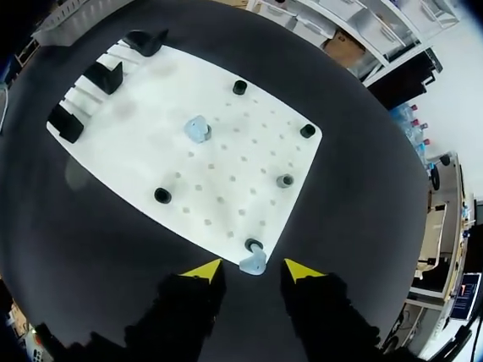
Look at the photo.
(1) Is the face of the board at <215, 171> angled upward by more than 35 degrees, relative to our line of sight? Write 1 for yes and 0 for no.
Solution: 0
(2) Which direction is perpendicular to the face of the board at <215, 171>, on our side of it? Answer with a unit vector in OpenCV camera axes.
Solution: (0.23, -0.18, -0.96)
